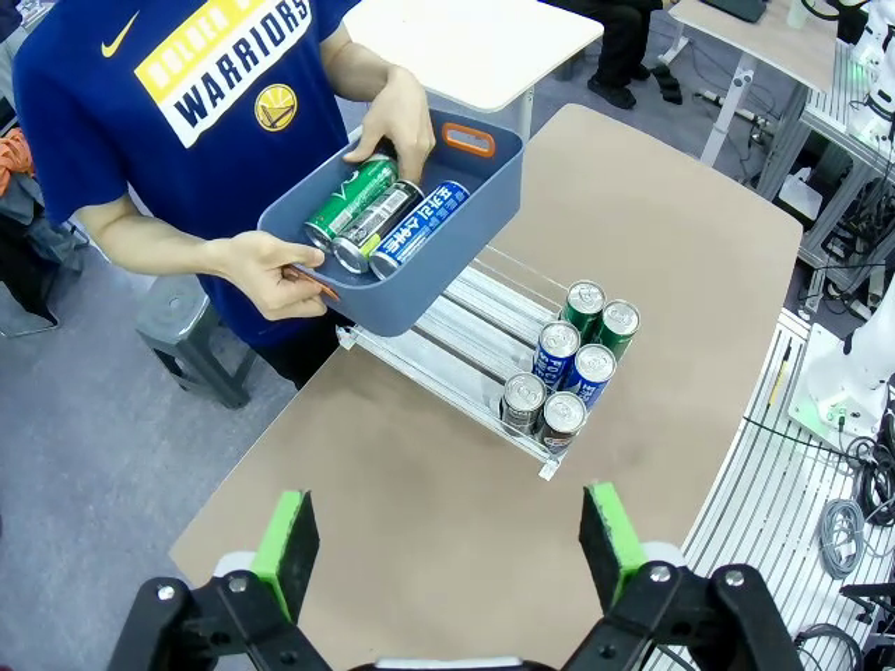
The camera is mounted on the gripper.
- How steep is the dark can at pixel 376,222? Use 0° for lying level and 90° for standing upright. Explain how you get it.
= Ends: upper 414,184; lower 338,262
Axis, lower to upper (right, down, forward): [0.58, -0.74, 0.34]
Up: [-0.05, -0.46, -0.89]
Result: 0 deg
